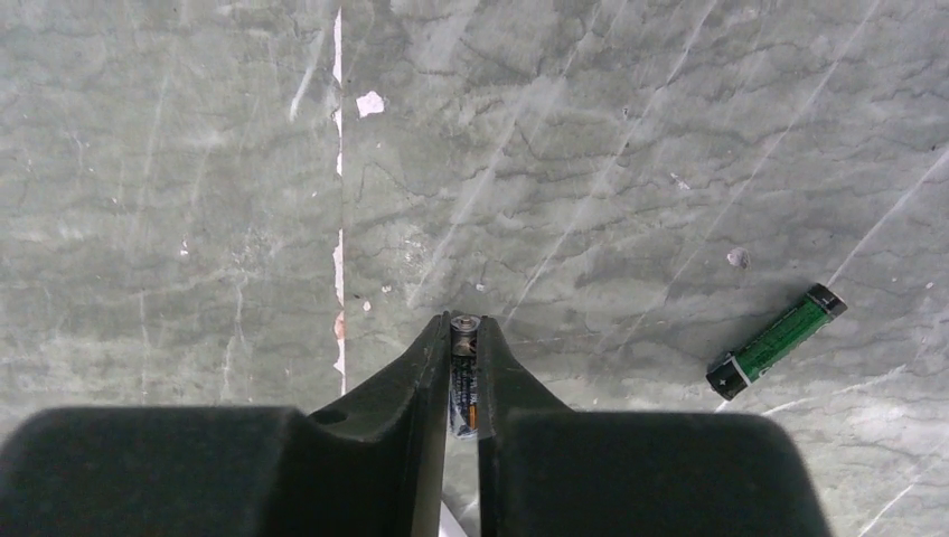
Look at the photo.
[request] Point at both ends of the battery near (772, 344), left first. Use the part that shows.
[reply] (714, 389) and (835, 295)
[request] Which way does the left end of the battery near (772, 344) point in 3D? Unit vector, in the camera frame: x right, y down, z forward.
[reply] x=-0.63, y=0.69, z=0.35
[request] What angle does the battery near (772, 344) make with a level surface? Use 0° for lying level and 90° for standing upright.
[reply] 1 deg.
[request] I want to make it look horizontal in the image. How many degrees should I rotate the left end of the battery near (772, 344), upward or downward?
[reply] Turn it 38 deg up.
